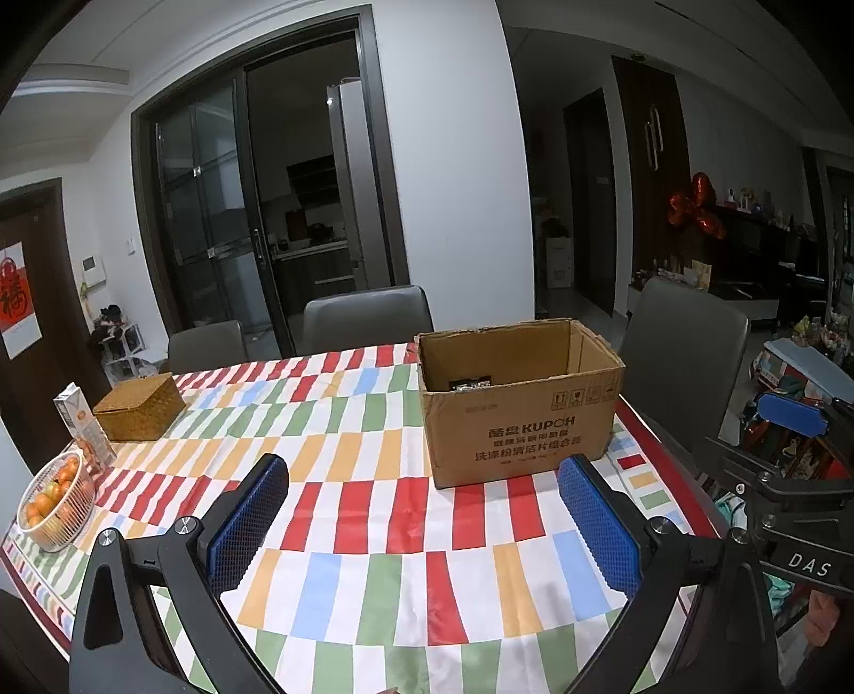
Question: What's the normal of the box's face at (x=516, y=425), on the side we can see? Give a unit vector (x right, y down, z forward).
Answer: (0.04, 0.45, -0.89)

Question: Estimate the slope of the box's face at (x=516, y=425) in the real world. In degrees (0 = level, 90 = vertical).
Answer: 88°.

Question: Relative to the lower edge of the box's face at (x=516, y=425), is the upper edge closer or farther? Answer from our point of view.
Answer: Closer.

